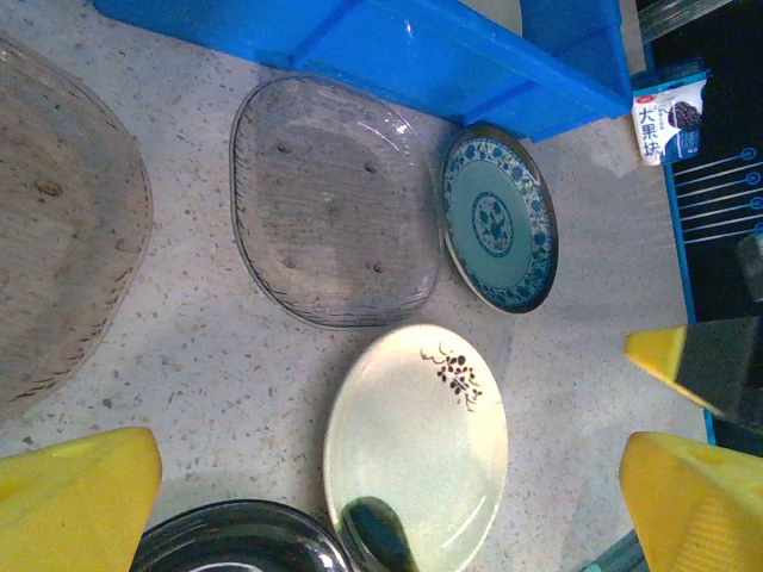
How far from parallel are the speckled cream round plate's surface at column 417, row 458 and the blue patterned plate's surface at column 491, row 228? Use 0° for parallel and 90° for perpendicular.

1 degree

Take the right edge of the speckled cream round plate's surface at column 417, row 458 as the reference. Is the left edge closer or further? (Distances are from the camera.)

closer

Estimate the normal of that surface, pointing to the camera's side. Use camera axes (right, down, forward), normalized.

x=0.64, y=-0.13, z=-0.76

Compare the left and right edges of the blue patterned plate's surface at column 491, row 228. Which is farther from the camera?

right

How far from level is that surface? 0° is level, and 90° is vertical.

1 degree

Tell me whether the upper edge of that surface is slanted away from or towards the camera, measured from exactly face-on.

away

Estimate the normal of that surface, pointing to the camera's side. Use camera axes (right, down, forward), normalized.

x=0.63, y=-0.15, z=-0.76

